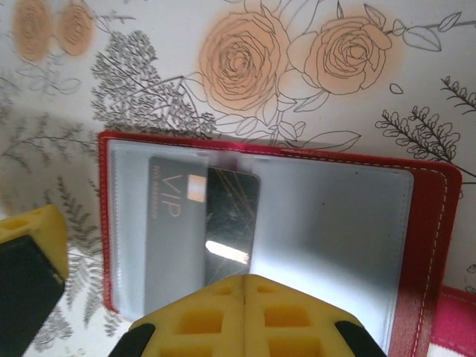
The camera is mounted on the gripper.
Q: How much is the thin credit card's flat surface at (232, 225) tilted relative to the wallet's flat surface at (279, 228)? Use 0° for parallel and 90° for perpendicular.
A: 0°
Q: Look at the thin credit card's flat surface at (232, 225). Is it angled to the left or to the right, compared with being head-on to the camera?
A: Left
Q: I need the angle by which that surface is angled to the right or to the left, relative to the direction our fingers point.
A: Left by 29°
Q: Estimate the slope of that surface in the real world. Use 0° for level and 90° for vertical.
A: 1°
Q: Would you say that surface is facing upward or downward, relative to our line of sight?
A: Down
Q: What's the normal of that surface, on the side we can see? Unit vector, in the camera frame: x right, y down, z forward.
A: (-0.47, 0.12, -0.87)
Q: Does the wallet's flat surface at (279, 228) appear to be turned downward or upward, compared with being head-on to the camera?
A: Down
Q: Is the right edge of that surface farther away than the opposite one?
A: No
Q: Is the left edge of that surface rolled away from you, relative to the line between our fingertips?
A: Yes
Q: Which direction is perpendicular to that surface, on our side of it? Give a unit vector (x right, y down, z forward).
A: (-0.47, 0.13, -0.88)
